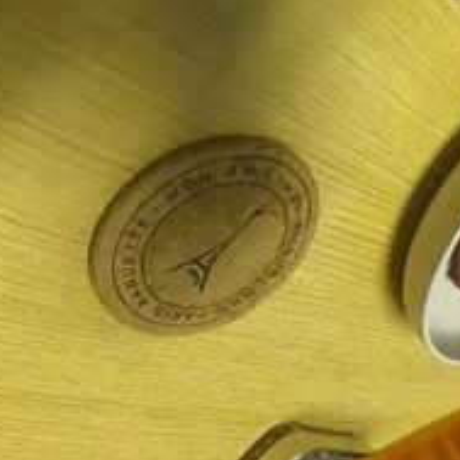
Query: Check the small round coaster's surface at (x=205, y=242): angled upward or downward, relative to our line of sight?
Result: Downward
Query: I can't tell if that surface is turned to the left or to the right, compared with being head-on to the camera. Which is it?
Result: To the right
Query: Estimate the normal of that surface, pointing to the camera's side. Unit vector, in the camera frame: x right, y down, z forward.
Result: x=0.51, y=0.56, z=-0.65
